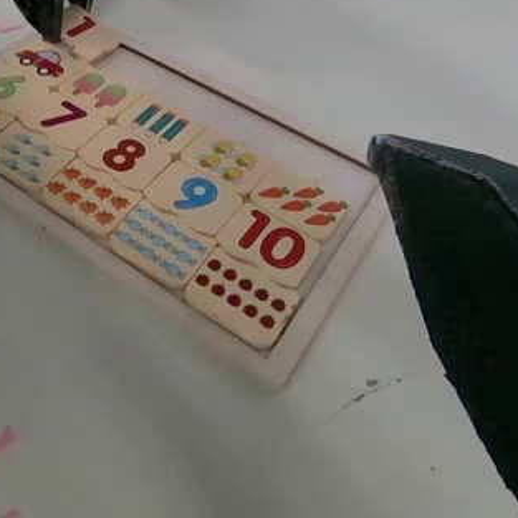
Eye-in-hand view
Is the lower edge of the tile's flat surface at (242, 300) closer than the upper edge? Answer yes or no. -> yes
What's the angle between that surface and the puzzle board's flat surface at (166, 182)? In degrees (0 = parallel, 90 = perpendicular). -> 2°
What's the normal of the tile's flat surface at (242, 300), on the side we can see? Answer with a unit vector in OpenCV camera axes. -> [0.23, -0.57, -0.79]
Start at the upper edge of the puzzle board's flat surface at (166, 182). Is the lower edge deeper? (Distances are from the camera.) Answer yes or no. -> no
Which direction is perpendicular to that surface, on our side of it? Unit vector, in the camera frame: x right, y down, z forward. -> [0.23, -0.59, -0.77]
